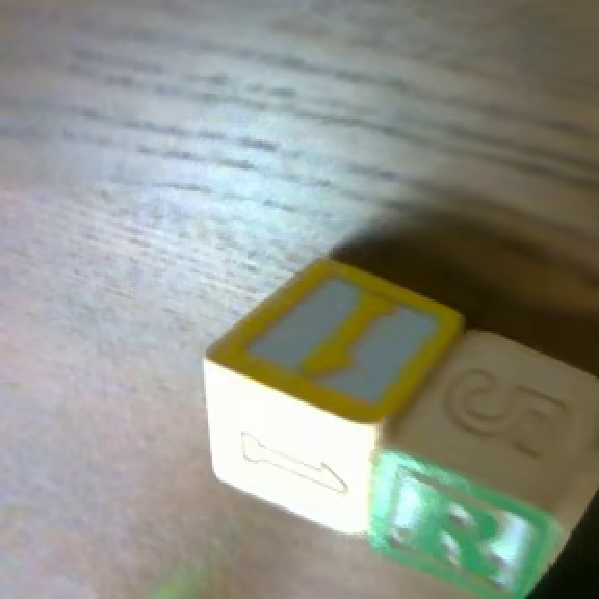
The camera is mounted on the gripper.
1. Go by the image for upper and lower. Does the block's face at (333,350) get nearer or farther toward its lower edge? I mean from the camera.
nearer
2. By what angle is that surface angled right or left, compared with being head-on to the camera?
left by 8 deg
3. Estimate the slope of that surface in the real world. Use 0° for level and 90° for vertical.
80 deg
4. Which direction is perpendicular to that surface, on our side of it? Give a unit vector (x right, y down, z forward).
(-0.13, -0.65, -0.75)
